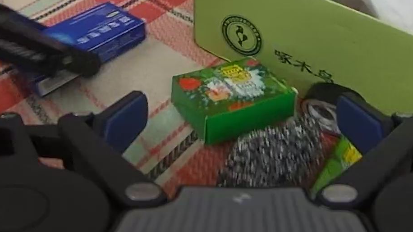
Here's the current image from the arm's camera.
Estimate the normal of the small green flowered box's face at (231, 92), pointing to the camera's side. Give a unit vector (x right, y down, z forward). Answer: x=-0.07, y=-0.79, z=-0.60
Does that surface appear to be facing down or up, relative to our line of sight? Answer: up
